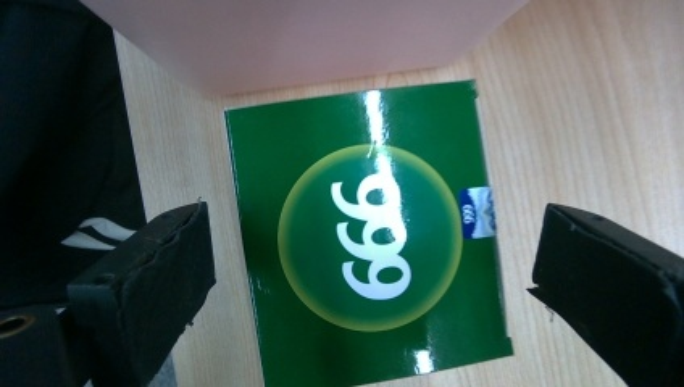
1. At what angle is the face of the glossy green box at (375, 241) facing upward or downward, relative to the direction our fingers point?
19° up
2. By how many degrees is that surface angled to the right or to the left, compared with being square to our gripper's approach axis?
3° right
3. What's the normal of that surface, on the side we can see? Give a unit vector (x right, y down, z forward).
(0.06, -0.01, -1.00)
